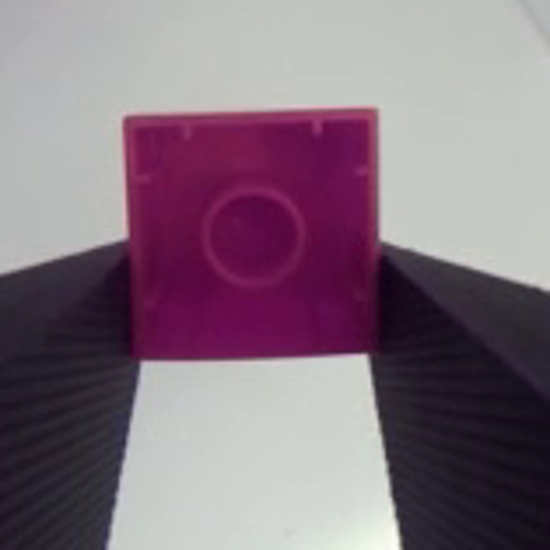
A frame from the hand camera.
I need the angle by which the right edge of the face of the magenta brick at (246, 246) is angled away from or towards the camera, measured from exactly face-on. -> 0°.
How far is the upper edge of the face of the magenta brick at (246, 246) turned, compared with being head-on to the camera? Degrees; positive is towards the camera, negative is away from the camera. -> 12
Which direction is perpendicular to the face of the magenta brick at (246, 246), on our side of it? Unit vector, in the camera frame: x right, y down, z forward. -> [0.03, 0.24, -0.97]
